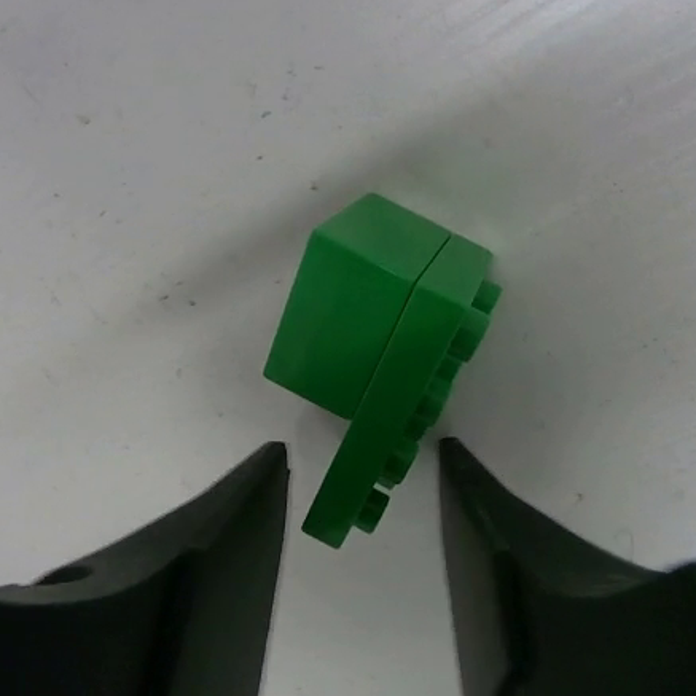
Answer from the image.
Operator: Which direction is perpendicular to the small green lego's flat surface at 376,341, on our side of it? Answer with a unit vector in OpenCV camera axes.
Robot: x=-0.36, y=0.33, z=-0.87
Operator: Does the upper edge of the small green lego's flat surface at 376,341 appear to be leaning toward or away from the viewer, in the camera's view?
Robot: Toward.
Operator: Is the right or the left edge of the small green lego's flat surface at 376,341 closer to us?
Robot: Right.
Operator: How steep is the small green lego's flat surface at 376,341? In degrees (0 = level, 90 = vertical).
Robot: 5 degrees.
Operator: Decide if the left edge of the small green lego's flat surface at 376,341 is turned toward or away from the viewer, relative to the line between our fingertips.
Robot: Away.
